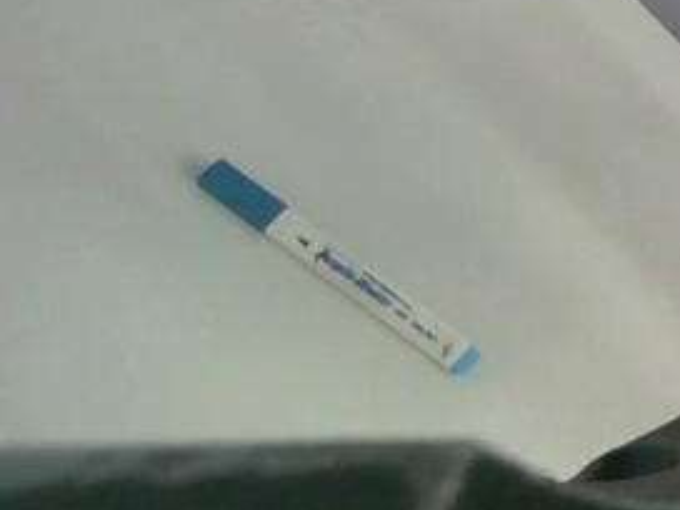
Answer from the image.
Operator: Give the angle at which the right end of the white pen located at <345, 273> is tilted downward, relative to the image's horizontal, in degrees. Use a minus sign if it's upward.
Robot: 37
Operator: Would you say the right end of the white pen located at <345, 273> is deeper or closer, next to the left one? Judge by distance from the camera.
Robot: closer
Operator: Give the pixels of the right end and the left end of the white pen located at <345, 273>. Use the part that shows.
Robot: <472, 368> and <206, 169>
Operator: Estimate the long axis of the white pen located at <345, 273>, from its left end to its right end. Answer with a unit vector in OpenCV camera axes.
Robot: (0.73, 0.66, -0.17)
